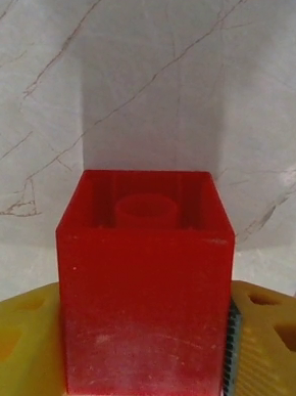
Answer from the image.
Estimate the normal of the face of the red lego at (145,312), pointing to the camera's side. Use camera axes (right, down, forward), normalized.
x=0.01, y=0.39, z=-0.92
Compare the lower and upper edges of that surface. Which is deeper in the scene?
Lower.
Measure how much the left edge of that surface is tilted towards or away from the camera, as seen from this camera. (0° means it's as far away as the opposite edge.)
0°.
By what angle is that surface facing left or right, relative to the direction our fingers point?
0°.
